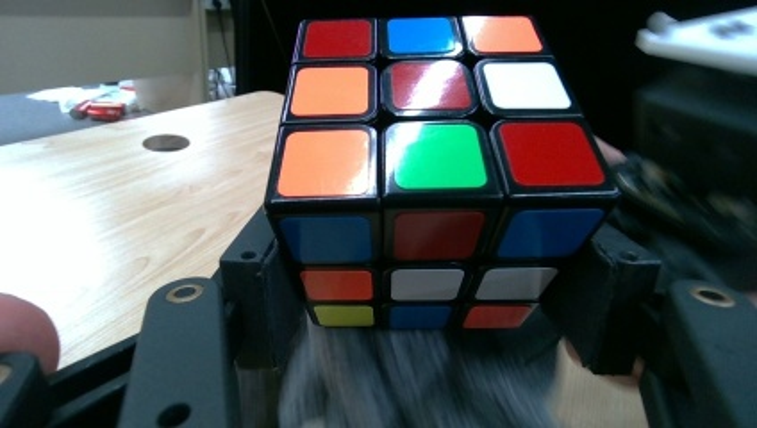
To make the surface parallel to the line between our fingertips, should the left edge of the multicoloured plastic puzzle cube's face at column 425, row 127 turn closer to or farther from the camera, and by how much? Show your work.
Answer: Normal (right, down, forward): (-0.04, -0.52, -0.85)
Line between the fingertips: (1.00, 0.00, 0.00)
Result: Turn it 2 deg closer to the camera.
